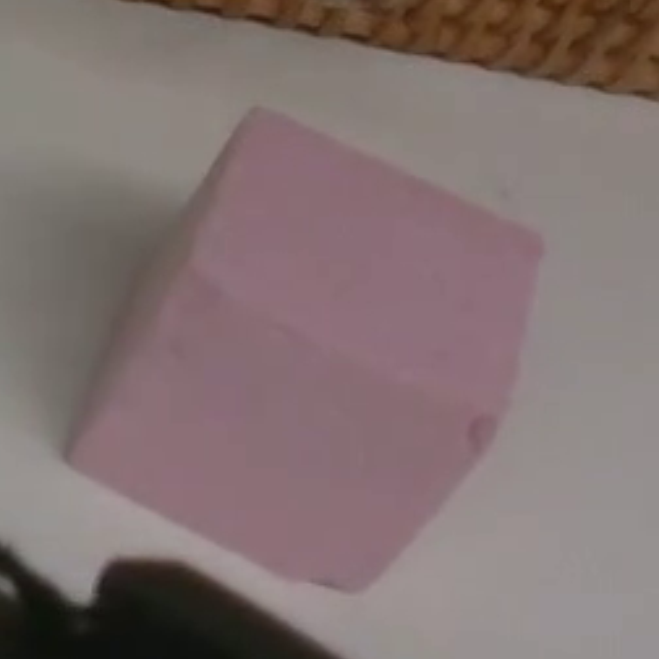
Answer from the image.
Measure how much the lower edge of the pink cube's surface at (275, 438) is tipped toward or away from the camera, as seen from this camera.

39 degrees away

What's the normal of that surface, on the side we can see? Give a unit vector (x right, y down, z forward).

(-0.12, 0.60, -0.79)

